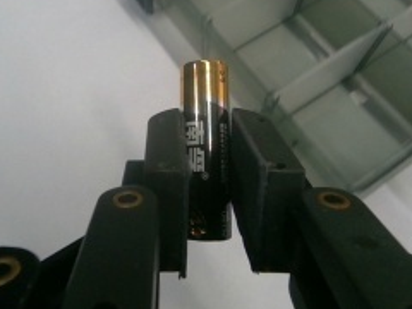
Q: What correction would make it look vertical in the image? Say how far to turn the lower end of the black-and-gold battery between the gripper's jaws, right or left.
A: Turn it left by 3°.
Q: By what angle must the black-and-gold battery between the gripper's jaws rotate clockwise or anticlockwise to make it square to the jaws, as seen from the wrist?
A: Turn it clockwise by 4°.
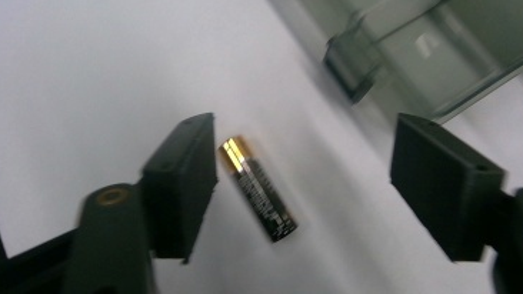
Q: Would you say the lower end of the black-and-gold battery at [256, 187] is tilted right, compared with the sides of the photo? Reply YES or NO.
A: YES
